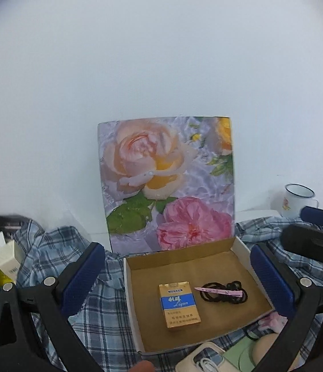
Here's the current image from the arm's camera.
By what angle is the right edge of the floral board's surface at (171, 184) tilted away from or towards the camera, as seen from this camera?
7 deg away

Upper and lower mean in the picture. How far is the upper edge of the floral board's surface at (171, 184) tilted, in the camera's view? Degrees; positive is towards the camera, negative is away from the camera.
5

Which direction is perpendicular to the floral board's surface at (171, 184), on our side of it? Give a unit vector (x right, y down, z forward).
(0.06, 0.09, -0.99)

